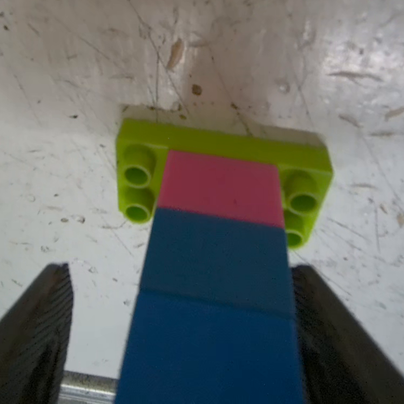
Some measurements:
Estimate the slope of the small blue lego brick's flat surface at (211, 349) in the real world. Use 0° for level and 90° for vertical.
83 degrees.

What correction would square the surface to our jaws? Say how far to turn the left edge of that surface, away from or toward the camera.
Turn it 3 degrees away from the camera.

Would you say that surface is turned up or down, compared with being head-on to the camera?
Up.

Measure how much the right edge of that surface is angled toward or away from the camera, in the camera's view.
7 degrees away.

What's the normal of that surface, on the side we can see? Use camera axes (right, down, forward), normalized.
[0.09, -0.53, -0.84]

